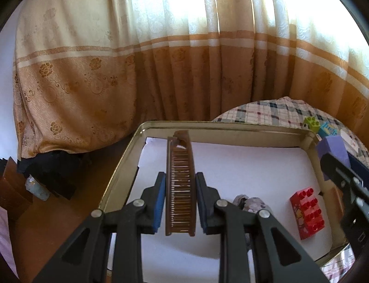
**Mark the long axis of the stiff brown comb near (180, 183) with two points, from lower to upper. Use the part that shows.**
(181, 236) and (179, 130)

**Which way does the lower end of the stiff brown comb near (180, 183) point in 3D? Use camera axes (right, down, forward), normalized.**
(0.04, 0.80, -0.59)

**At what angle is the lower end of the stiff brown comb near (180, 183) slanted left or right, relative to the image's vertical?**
Right by 1°

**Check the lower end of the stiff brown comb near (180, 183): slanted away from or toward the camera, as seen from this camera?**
Toward the camera

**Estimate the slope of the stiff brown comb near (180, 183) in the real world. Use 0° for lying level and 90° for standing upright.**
9°

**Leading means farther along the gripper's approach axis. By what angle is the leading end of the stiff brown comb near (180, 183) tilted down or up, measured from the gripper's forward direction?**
Up by 38°

